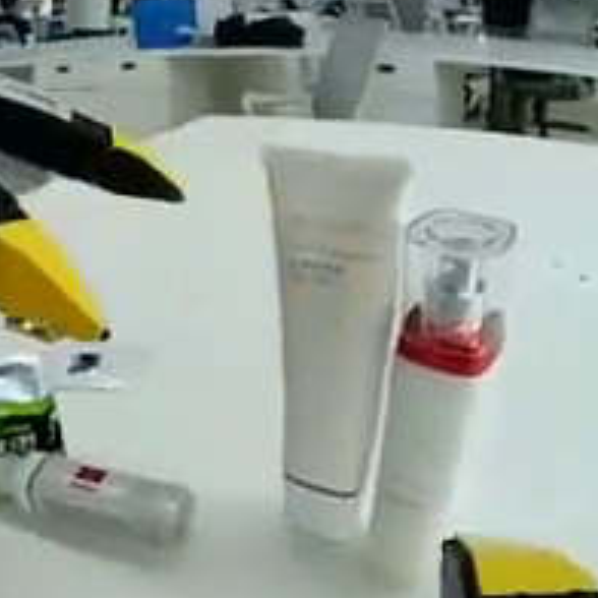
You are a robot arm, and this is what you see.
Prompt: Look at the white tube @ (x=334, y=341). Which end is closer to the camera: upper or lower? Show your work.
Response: Ends: lower (x=316, y=535); upper (x=338, y=145)
Axis, upper to lower (right, down, forward): [-0.01, 0.92, 0.40]
Result: Upper.

